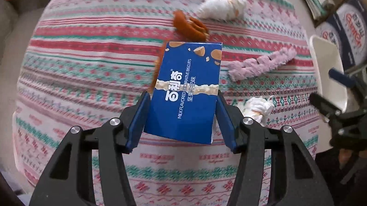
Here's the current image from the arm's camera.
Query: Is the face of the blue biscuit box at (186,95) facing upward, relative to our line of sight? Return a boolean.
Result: True
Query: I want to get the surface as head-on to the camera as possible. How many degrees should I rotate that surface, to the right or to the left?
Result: Turn it 11 deg right.
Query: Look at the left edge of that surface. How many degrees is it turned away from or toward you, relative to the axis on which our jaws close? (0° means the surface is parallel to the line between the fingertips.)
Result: 13 deg away.
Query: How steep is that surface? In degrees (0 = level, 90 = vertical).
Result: 20 deg.
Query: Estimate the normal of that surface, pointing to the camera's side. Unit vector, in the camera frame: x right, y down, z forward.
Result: (-0.20, -0.22, -0.96)
